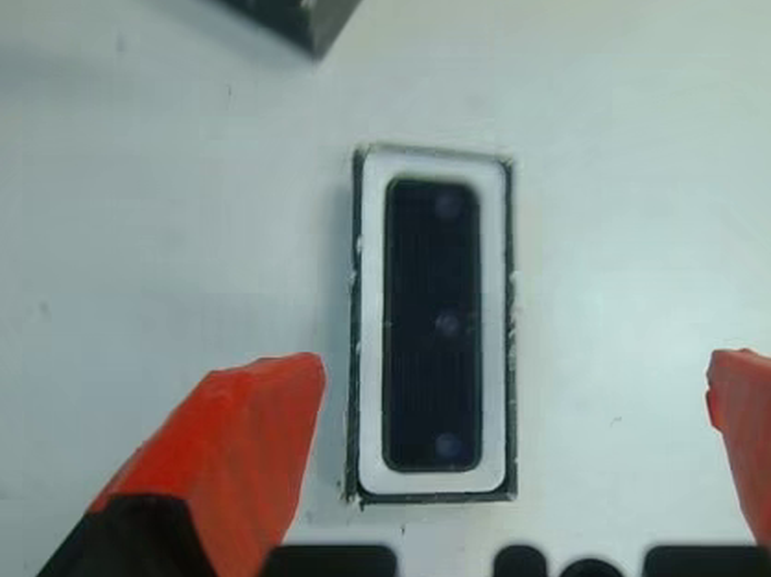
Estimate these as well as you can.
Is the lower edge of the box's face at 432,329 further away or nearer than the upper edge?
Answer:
Nearer
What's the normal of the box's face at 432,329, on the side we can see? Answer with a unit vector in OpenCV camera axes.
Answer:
x=-0.02, y=-0.33, z=-0.95
